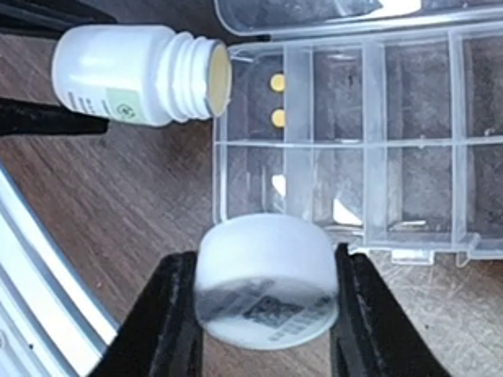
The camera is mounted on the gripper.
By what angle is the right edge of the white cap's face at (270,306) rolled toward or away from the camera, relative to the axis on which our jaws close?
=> 4° away
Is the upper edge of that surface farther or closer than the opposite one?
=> closer
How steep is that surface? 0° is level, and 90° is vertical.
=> 47°
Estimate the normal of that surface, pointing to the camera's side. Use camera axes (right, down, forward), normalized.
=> x=0.05, y=0.67, z=-0.74
